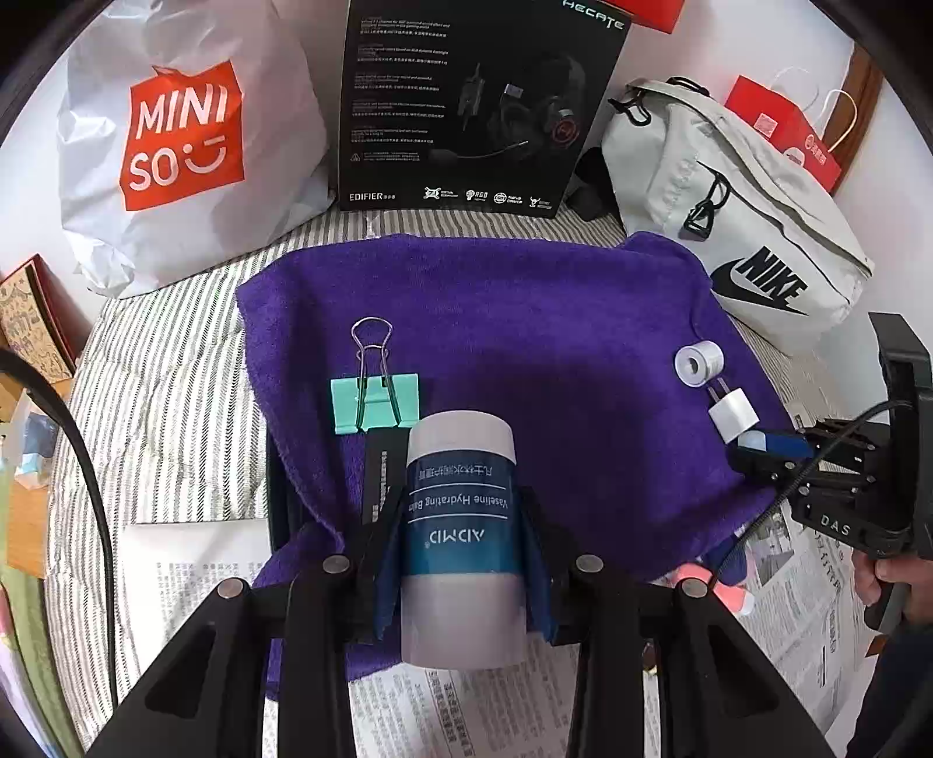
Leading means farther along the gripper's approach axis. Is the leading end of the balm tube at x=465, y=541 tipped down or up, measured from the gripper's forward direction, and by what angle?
47 deg up
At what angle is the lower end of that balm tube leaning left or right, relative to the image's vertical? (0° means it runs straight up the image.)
1 deg left
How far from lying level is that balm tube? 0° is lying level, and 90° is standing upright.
1 deg
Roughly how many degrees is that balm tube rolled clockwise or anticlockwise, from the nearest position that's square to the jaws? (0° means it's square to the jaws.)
1 deg clockwise
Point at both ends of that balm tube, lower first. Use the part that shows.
x=463, y=669 and x=466, y=410
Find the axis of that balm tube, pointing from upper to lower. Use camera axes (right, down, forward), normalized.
(-0.01, 0.85, -0.53)
